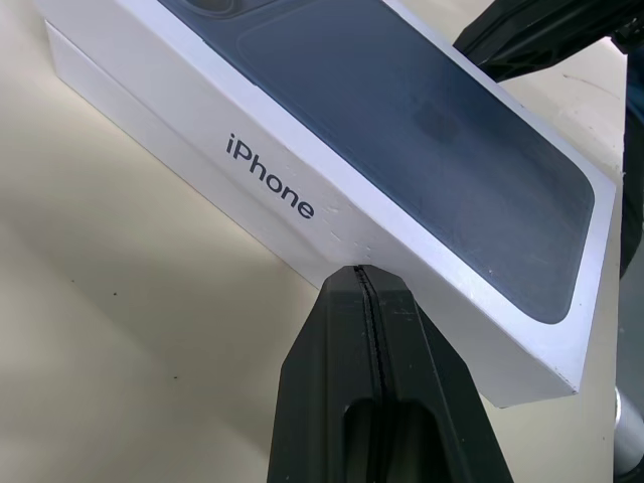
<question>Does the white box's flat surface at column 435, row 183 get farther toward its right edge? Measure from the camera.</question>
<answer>Yes</answer>
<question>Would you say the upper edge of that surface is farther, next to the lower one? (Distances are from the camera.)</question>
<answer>Yes</answer>
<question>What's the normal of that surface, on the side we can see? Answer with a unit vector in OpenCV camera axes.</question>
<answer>x=0.38, y=-0.46, z=-0.80</answer>
